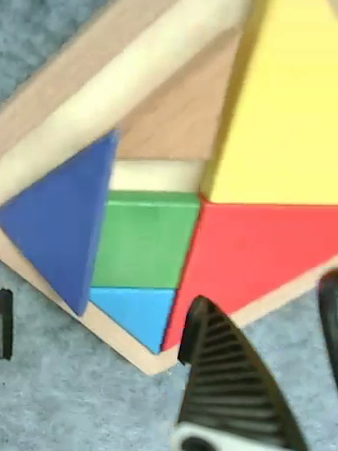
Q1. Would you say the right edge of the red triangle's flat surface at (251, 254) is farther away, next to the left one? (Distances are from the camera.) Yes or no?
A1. yes

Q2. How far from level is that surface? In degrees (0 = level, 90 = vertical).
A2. 2 degrees

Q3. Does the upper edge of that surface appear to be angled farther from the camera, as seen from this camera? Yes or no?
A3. no

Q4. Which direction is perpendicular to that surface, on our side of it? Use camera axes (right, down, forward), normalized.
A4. (0.24, 0.57, -0.78)

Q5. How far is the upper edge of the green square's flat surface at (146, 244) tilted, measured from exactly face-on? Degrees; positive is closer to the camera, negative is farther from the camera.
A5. 37

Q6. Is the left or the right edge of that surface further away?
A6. right

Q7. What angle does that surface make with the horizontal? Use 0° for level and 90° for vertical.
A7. 1 degree

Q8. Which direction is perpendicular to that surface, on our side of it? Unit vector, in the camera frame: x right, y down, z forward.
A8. (0.22, 0.55, -0.80)

